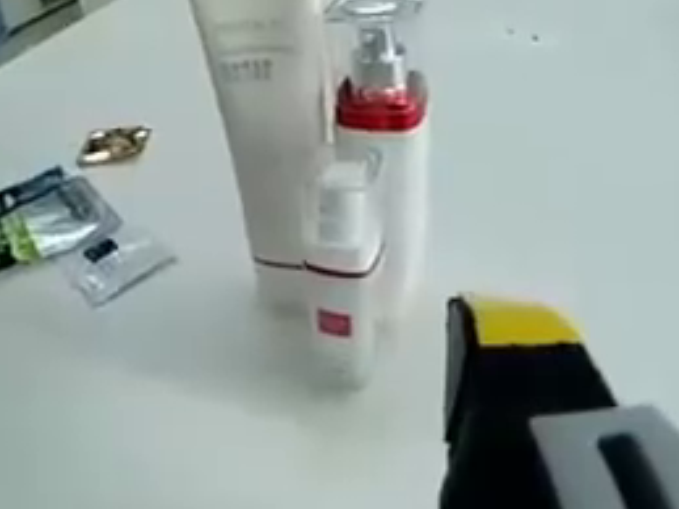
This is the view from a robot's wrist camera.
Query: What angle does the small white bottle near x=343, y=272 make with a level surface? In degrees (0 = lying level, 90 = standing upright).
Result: 83°
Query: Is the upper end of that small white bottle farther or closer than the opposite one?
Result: closer
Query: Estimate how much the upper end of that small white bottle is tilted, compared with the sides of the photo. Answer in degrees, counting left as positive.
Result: 1
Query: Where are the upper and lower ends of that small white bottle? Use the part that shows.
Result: x=338, y=155 and x=342, y=387
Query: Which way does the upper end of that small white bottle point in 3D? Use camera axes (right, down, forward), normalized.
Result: x=-0.04, y=-0.81, z=-0.59
